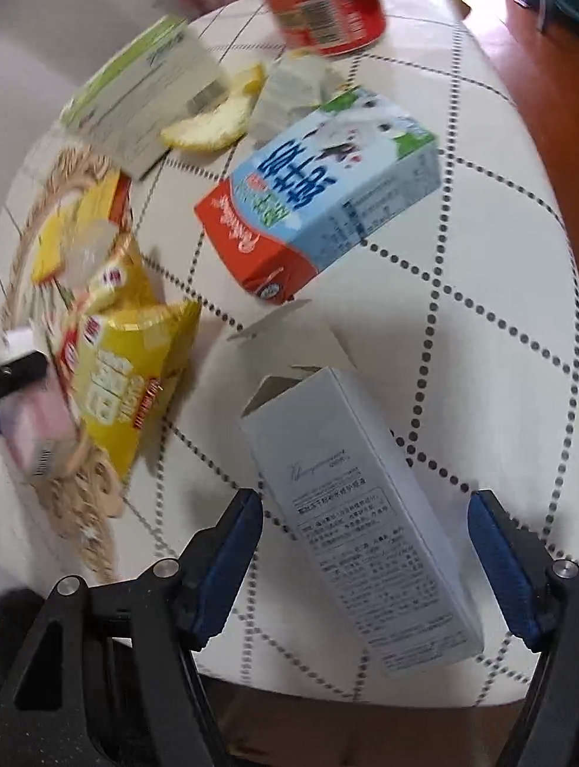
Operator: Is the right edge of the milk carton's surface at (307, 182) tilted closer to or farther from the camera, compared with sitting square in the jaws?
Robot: Closer.
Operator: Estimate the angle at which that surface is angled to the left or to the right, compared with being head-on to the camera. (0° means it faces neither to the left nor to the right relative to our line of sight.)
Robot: 23 deg left.
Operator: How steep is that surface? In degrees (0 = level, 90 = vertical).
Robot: 2 deg.
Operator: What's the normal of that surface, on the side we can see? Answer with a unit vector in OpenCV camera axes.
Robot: x=-0.38, y=-0.04, z=-0.92
